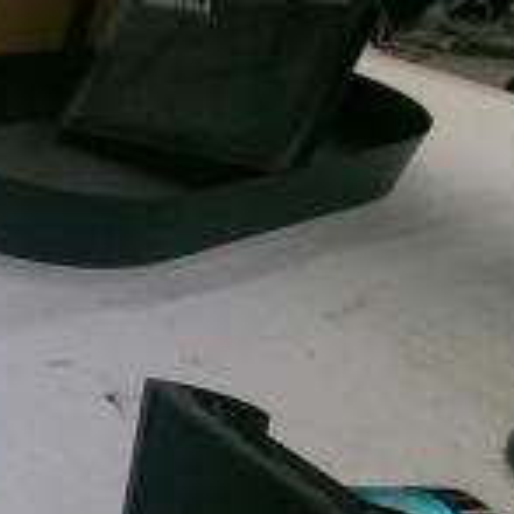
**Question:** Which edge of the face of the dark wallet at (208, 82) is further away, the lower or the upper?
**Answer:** upper

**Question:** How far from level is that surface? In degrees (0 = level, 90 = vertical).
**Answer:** 59°

